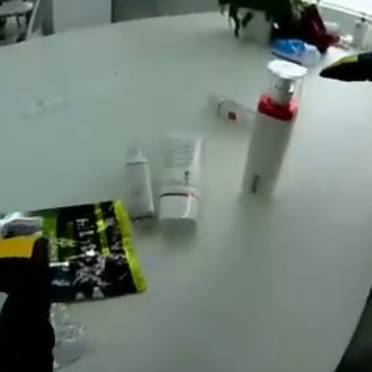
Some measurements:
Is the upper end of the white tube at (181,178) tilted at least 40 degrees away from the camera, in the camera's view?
yes
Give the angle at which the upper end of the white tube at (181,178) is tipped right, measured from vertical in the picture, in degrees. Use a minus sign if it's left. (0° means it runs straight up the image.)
4
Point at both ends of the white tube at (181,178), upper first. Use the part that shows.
(185,134) and (178,221)
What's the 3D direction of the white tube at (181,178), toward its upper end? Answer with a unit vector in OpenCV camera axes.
(0.03, -0.62, 0.78)
